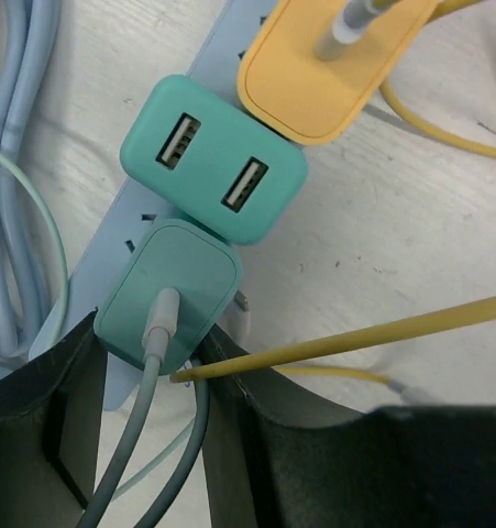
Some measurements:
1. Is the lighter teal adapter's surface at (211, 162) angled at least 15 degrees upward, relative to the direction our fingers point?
yes
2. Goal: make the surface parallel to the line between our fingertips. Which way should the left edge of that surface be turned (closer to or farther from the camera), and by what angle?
turn it closer to the camera by 8 degrees
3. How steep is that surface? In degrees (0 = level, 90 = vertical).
6 degrees
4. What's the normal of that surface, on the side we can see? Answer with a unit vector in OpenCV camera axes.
(0.06, 0.27, -0.96)
